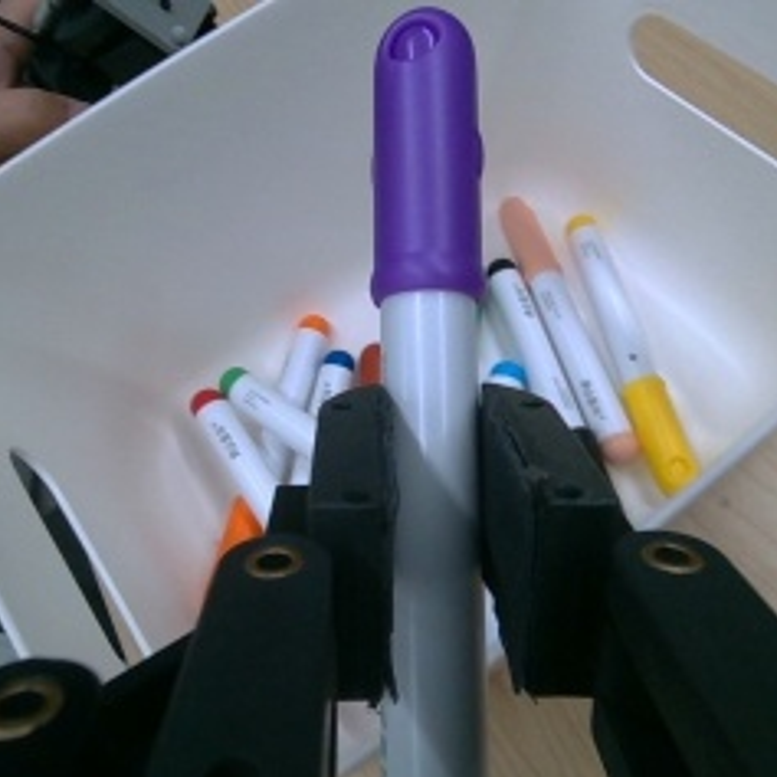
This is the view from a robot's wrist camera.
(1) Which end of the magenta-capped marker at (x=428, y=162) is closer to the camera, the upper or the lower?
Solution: Lower.
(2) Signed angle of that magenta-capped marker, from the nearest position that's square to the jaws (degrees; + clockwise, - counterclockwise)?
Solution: -3
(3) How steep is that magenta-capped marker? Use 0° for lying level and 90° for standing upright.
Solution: 15°.
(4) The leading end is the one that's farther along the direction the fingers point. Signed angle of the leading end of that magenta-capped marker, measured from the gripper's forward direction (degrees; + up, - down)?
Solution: 64
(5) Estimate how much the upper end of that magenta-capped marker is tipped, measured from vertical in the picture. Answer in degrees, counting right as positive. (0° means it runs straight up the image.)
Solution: -4
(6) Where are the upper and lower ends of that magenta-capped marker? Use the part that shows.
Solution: (x=418, y=9) and (x=436, y=299)
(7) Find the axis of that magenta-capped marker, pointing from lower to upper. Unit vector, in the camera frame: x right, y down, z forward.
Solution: x=-0.05, y=-0.99, z=0.15
